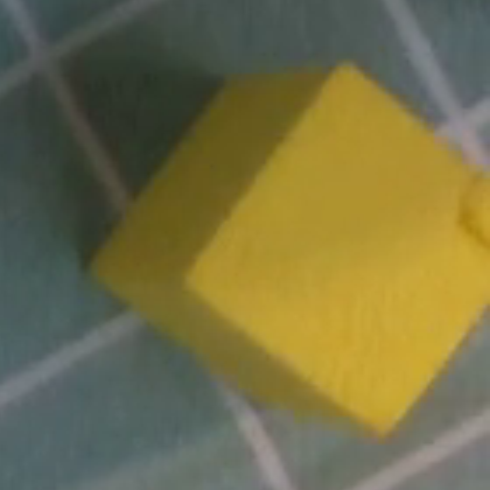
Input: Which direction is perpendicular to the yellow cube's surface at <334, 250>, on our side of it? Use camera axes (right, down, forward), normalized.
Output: (0.38, -0.01, -0.92)
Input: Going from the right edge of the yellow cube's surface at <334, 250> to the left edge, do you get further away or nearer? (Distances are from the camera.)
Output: nearer
